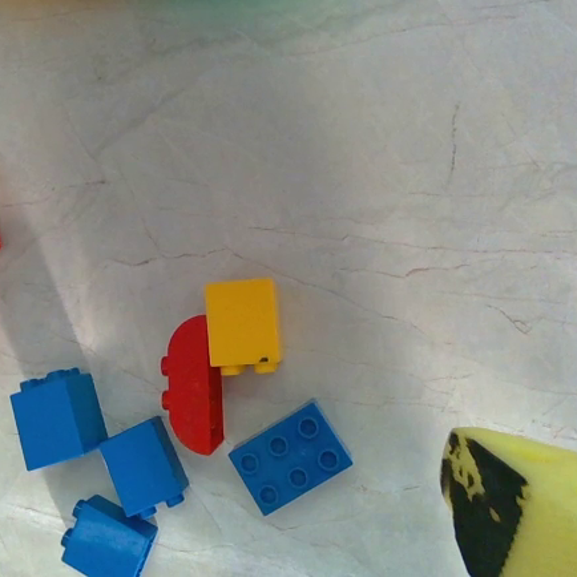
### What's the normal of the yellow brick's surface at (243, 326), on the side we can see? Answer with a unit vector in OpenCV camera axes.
x=-0.04, y=-0.10, z=-0.99

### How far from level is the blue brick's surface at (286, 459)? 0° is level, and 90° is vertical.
1°

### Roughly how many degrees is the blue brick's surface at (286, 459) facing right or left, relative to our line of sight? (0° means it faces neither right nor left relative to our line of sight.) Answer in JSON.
{"direction": "left", "degrees": 4}

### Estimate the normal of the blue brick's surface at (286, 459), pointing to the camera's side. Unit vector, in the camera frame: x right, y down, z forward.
x=-0.05, y=-0.09, z=-0.99

